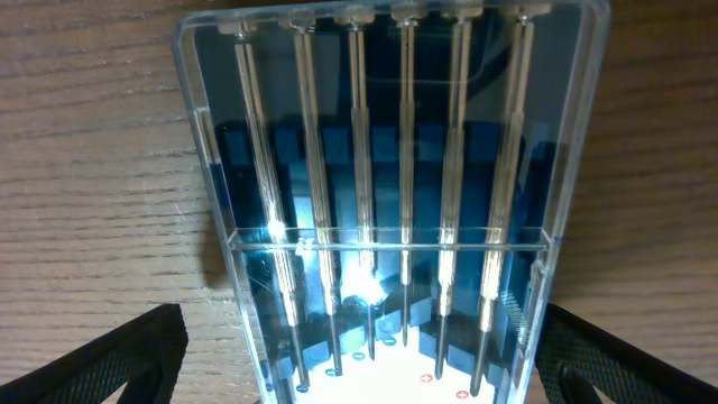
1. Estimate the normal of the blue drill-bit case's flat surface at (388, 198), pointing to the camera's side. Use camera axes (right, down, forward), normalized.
x=-0.06, y=0.43, z=-0.90
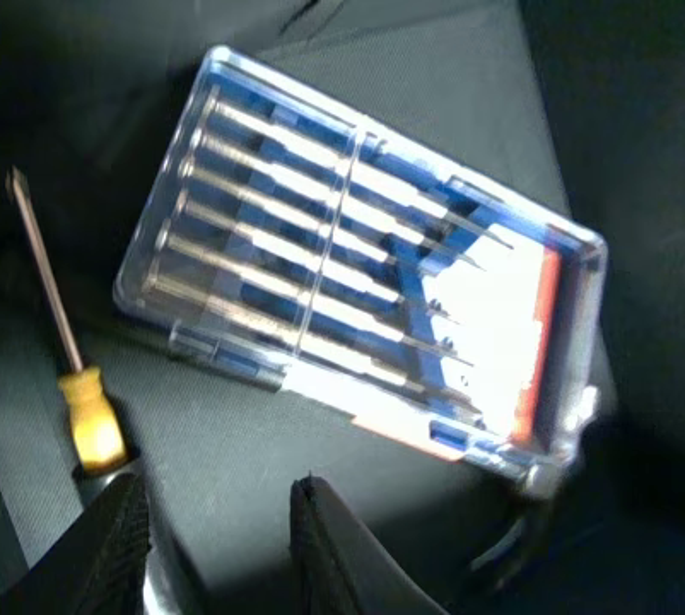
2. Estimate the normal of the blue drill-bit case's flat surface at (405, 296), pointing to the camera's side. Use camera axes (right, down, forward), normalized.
x=0.53, y=-0.10, z=-0.84
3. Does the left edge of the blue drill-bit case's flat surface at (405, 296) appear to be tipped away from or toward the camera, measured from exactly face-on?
Toward the camera
